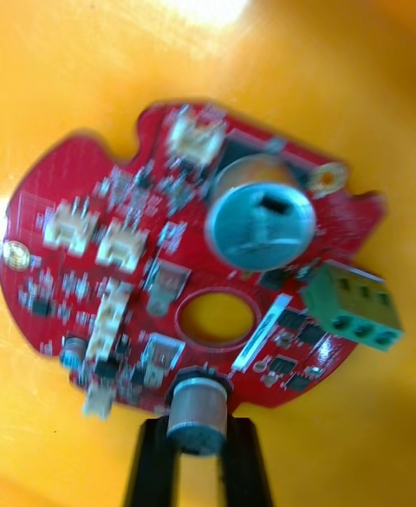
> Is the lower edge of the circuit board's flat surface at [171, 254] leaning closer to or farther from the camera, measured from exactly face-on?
Farther
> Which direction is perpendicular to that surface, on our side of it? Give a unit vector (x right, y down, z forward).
[-0.04, 0.44, -0.90]
